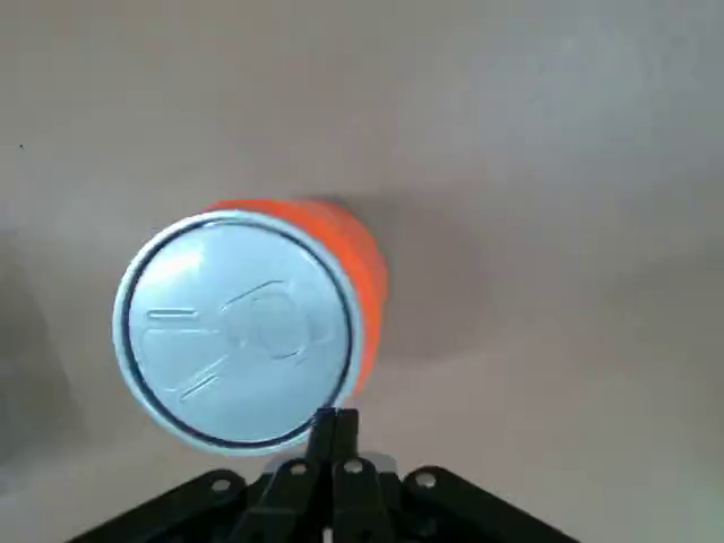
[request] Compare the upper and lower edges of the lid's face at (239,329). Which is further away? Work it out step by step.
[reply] Normal (right, down, forward): x=-0.11, y=0.15, z=-0.98
Result: the lower edge
